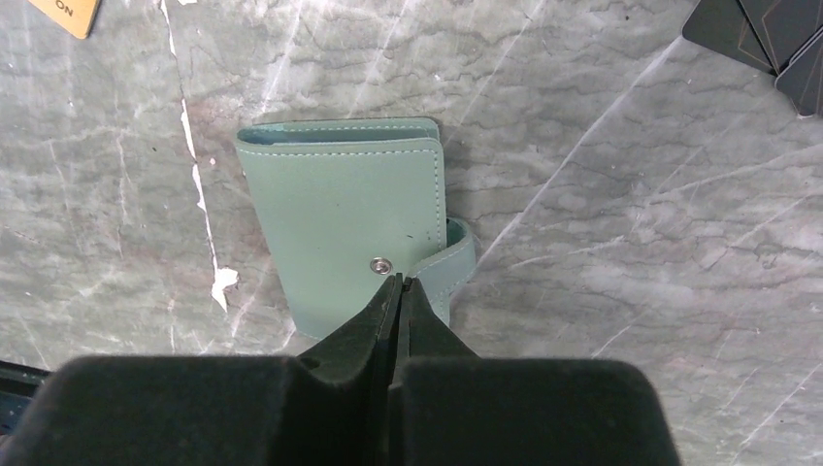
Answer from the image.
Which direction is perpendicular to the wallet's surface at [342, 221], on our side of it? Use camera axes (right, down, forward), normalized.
[-0.15, 0.61, -0.78]

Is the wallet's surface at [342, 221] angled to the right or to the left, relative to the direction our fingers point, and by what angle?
8° to the left

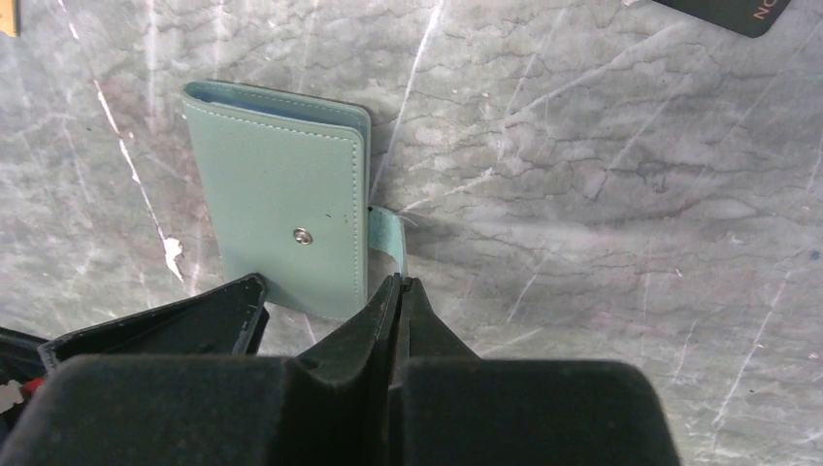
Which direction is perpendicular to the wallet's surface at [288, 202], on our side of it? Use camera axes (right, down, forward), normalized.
[-0.29, 0.57, -0.77]

